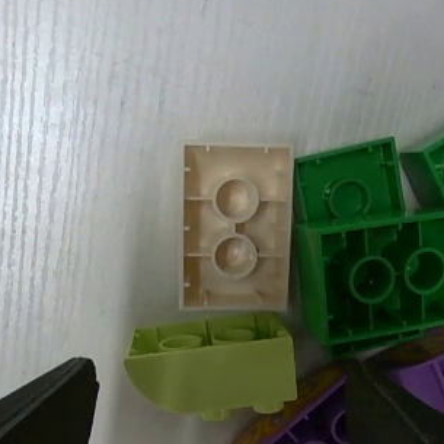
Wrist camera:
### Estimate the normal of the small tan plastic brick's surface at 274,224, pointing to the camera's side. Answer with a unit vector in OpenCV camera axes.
[-0.02, 0.05, -1.00]

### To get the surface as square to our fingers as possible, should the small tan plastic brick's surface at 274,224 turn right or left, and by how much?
turn it 1 degree left

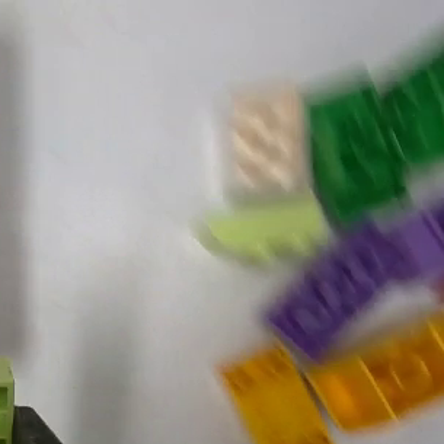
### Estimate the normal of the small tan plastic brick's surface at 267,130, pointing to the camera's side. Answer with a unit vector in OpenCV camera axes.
[0.11, -0.20, -0.97]

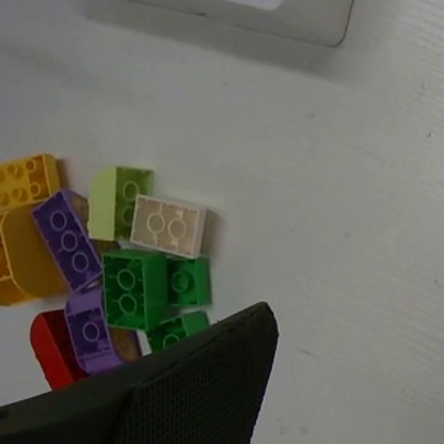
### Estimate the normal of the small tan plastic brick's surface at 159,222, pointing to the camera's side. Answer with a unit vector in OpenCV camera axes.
[-0.51, 0.00, -0.86]

